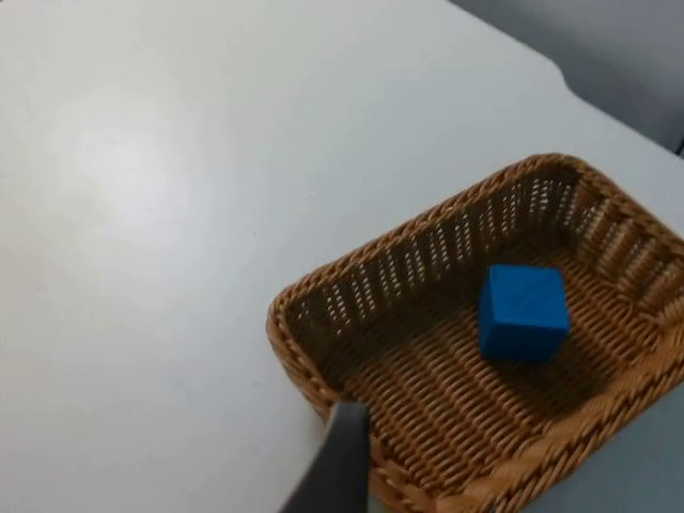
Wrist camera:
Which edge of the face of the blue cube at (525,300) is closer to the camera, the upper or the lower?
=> lower
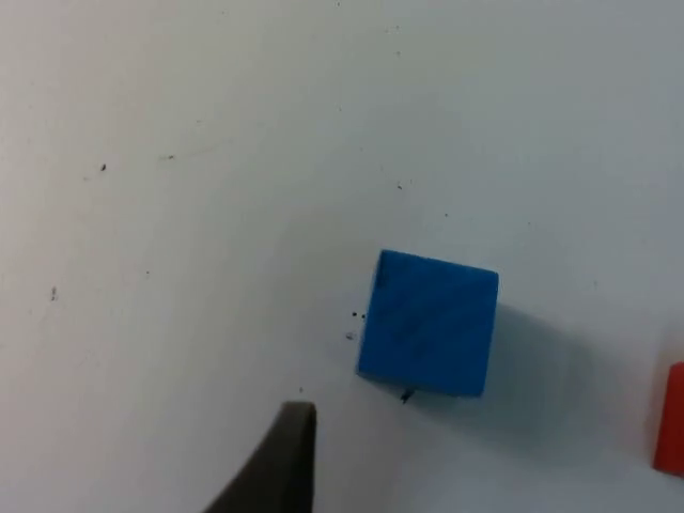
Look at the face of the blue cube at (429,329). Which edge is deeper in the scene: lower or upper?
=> upper
